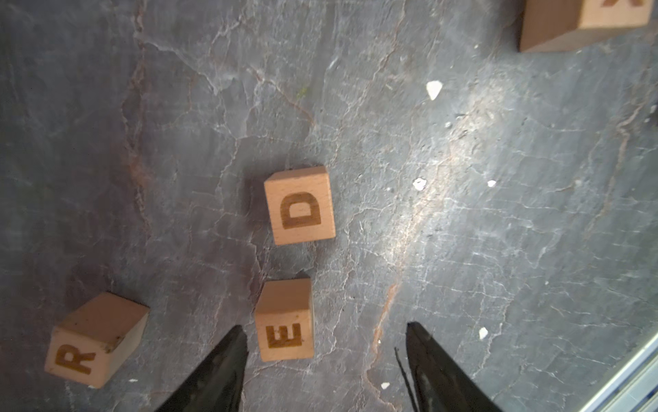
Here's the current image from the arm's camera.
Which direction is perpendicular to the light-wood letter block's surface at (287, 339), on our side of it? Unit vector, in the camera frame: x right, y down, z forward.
[0.04, 0.26, -0.97]
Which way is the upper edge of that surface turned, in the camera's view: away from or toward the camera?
toward the camera
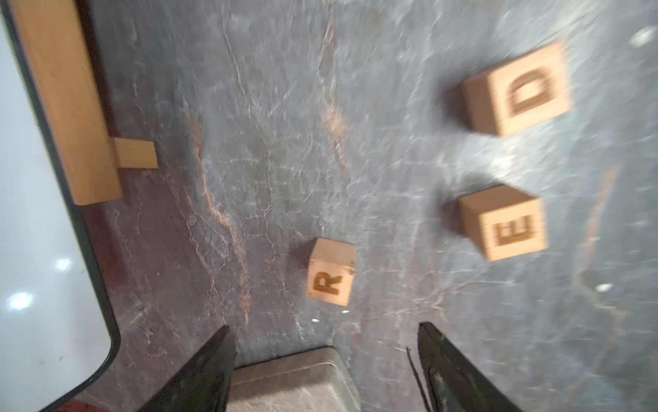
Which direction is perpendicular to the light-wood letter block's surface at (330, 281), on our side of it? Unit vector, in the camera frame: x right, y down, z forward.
[-0.12, 0.34, -0.93]
